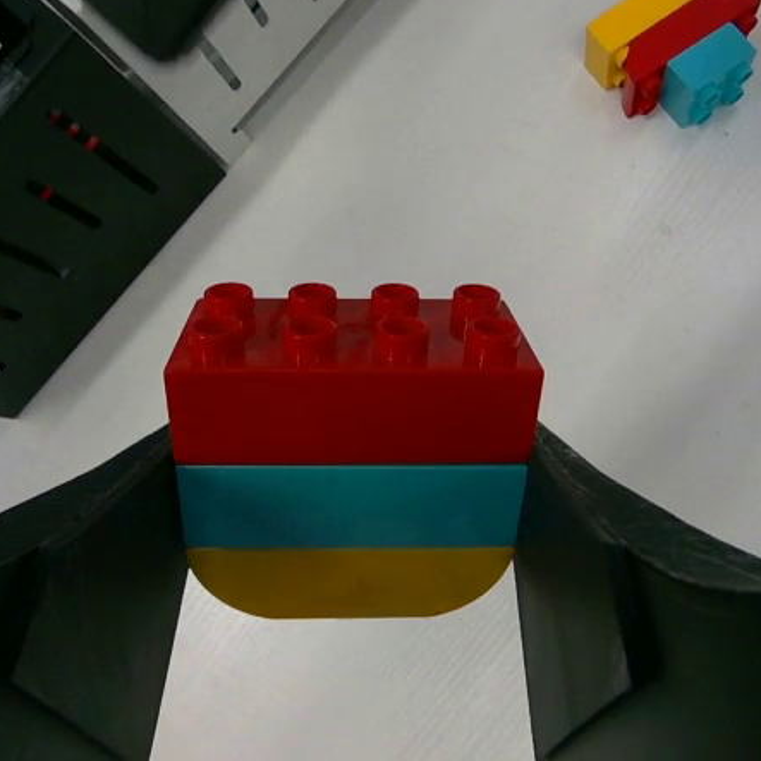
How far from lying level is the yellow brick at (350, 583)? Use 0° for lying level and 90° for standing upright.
18°

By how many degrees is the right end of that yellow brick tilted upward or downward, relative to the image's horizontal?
upward by 1°

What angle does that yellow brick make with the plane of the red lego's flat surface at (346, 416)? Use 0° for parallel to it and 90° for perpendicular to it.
0°

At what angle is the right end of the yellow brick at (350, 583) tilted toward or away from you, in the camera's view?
0°

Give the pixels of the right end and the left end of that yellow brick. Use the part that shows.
(513, 580) and (186, 586)

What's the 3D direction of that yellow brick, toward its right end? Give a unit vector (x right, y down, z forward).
(1.00, -0.01, 0.05)

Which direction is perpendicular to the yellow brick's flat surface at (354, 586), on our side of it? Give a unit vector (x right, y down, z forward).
(0.05, 0.48, -0.87)

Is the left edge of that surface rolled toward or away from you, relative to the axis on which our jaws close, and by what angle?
toward me by 3°

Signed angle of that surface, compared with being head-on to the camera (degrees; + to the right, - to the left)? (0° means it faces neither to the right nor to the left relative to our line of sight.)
2

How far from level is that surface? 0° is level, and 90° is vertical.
42°

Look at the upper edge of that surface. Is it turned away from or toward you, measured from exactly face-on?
toward me

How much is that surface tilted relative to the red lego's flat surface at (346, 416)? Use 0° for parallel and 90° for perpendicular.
0°

